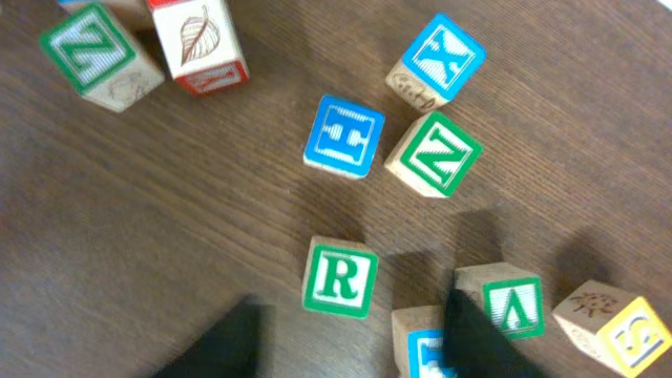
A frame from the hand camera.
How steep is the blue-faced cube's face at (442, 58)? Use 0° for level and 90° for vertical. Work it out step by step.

Normal (right, down, forward): x=0.06, y=0.00, z=-1.00
Up: x=0.09, y=0.00, z=-1.00
Result: 2°

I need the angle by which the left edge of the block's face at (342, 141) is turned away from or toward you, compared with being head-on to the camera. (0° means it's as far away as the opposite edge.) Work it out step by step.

Normal (right, down, forward): x=0.09, y=0.00, z=-1.00
Result: Toward me by 6°

